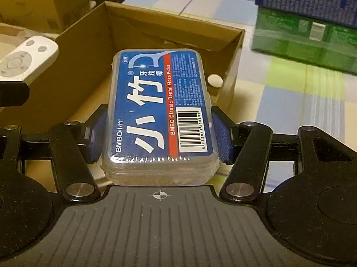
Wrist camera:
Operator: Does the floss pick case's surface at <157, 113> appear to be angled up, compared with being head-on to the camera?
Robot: yes
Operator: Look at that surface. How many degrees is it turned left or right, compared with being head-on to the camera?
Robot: right by 1 degree
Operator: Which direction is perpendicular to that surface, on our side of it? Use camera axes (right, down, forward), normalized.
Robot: x=0.07, y=-0.52, z=-0.85
